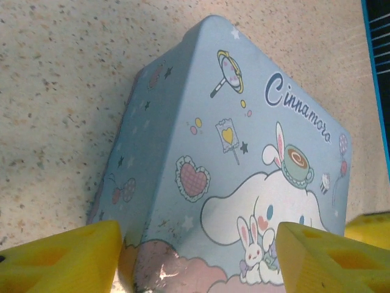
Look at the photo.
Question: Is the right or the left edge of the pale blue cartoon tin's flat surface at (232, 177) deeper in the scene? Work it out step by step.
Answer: Normal (right, down, forward): [0.60, -0.04, -0.80]
Result: right

